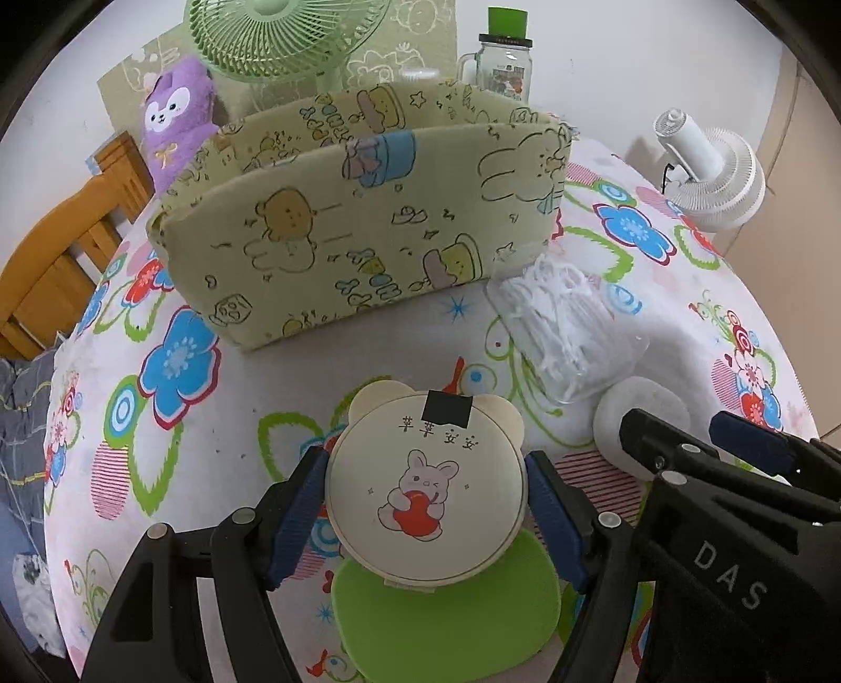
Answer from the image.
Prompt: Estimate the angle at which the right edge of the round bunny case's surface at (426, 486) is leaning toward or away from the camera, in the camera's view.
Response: 0°.

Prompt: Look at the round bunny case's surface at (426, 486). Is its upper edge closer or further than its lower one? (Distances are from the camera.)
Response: Further.

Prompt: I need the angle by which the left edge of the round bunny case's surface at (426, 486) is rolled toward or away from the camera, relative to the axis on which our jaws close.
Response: Away by 1°.

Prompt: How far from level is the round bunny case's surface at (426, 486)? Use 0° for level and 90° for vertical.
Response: 3°.

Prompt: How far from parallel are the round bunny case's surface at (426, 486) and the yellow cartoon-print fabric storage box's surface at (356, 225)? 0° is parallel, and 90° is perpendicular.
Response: 88°.

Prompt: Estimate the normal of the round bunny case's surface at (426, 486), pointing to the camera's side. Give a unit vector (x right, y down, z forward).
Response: x=-0.01, y=-0.58, z=-0.81

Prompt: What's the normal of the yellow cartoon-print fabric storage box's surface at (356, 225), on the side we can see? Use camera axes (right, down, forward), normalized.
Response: x=0.32, y=0.79, z=-0.52

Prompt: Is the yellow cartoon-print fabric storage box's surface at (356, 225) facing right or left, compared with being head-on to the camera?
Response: Right.

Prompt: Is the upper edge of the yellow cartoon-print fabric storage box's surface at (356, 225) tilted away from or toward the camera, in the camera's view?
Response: Toward.

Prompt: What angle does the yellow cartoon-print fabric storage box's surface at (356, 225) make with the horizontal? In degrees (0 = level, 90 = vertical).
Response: 89°.

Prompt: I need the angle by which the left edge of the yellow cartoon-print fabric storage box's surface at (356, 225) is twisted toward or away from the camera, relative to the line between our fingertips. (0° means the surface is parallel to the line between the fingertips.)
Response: Toward by 19°.

